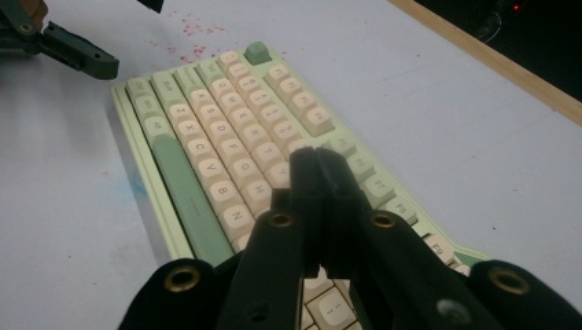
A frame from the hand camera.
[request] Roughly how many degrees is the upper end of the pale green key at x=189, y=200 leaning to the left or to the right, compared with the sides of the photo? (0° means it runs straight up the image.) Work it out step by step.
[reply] Ends: upper x=160, y=136; lower x=219, y=263
Result: Left by 25 deg.
